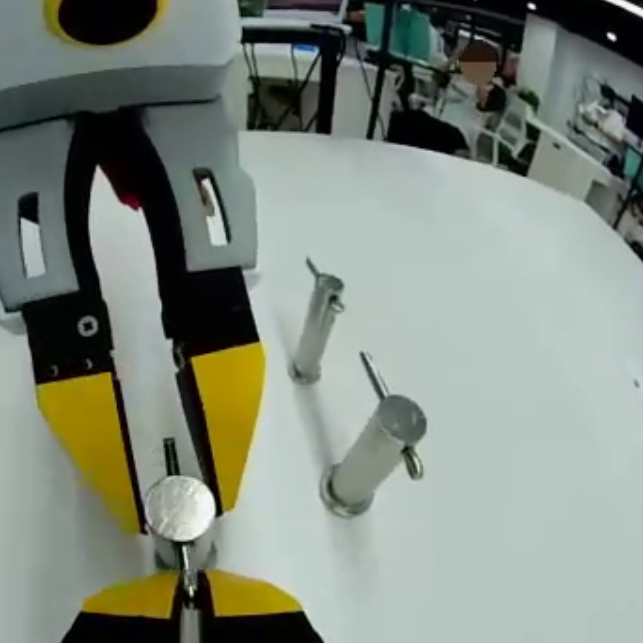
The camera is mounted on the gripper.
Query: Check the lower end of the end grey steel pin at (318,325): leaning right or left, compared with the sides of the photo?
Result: left
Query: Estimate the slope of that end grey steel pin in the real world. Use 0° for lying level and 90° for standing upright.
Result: 89°
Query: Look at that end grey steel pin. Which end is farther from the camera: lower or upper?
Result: lower
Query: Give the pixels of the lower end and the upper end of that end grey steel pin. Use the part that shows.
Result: (300,383) and (334,268)
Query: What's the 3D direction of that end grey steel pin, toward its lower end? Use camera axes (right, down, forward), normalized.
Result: x=-0.23, y=0.73, z=0.64
